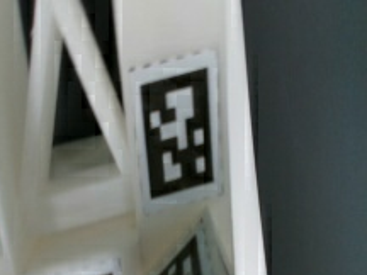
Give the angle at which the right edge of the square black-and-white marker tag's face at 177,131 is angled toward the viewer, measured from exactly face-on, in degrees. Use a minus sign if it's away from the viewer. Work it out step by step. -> Normal (right, down, forward): x=0.05, y=0.24, z=-0.97
Result: -2
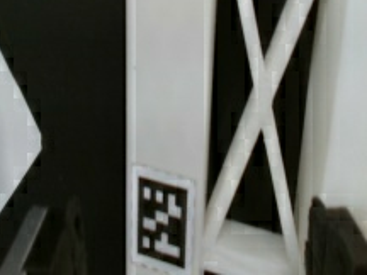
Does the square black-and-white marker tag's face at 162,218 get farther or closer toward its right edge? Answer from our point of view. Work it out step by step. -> Normal (right, down, forward): x=-0.20, y=0.40, z=-0.90
Result: Closer.
